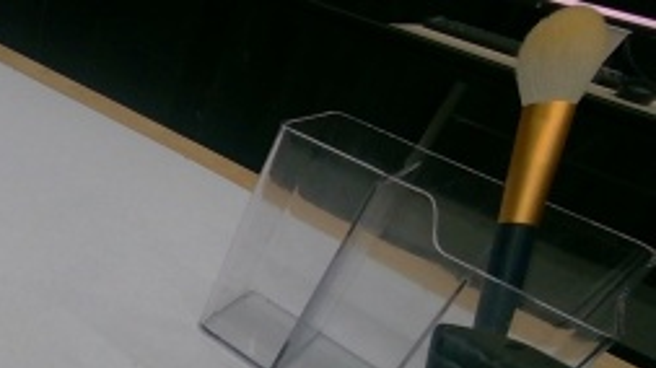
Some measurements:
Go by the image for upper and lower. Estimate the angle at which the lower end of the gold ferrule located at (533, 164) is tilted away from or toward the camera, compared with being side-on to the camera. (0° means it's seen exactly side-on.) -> Toward by 19°
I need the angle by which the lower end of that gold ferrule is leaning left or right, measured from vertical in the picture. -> Left by 15°
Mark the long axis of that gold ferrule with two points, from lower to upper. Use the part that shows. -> (517, 223) and (550, 102)
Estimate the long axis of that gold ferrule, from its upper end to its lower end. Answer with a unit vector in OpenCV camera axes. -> x=-0.20, y=0.94, z=-0.27
